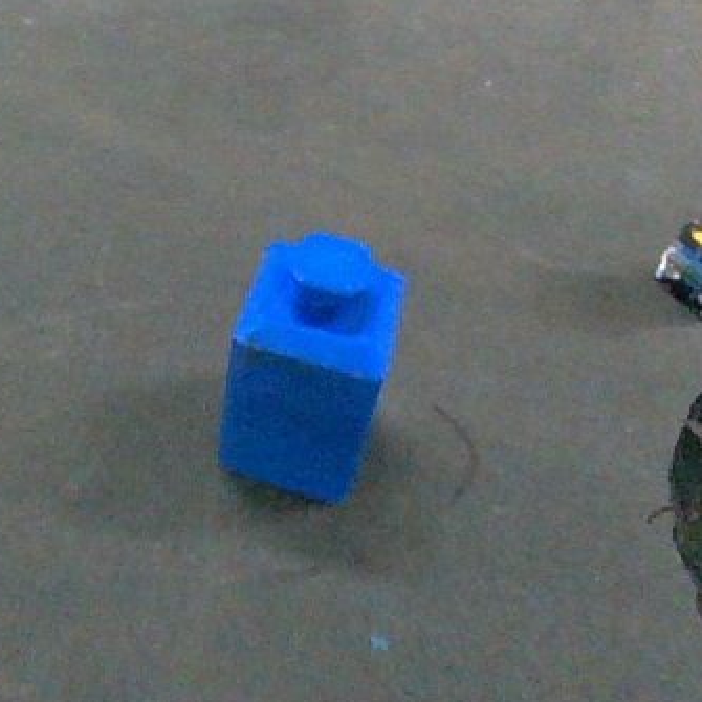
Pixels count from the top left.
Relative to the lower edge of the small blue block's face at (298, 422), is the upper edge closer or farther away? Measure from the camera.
Closer.

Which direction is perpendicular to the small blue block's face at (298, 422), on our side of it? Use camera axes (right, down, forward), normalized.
(-0.18, 0.73, -0.66)

